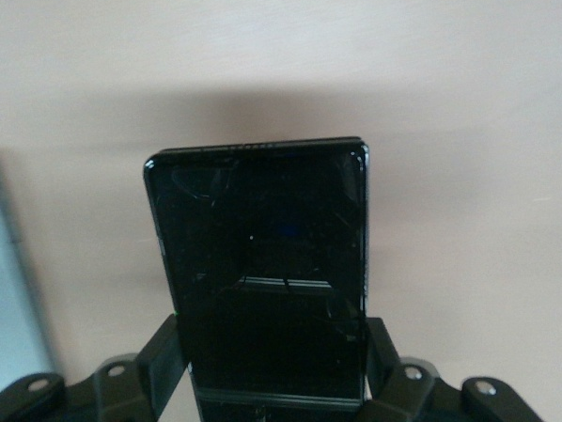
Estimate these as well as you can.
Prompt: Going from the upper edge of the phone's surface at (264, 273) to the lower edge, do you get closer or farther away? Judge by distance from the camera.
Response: Farther away

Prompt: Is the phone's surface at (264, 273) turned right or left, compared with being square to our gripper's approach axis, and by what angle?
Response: Left by 4 deg

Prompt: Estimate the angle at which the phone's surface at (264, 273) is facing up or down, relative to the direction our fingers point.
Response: Down by 11 deg

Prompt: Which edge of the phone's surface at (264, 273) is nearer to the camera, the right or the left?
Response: The right edge

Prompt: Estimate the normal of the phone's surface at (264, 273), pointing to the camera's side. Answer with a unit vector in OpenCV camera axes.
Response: [-0.12, 0.34, -0.93]

